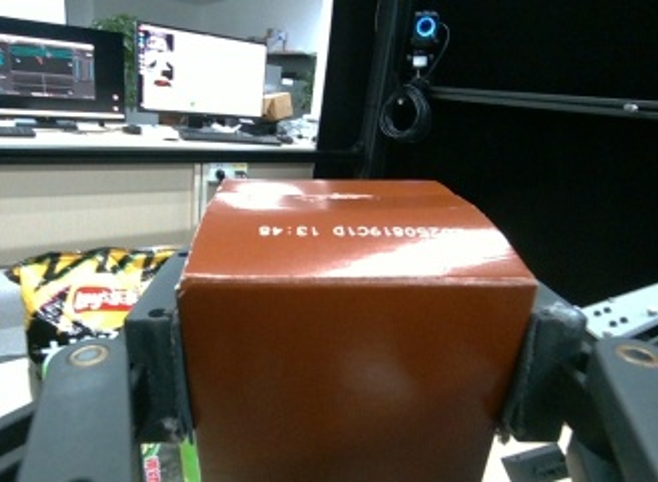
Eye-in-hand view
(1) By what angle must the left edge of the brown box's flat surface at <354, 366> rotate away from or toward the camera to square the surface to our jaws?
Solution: Turn it 2° away from the camera.
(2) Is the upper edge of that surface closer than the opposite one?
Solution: Yes.
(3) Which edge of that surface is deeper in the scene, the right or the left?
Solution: Right.
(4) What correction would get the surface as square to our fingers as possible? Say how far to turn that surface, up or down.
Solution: Turn it 6° up.
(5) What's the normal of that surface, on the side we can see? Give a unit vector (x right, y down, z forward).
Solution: x=0.11, y=0.40, z=-0.91
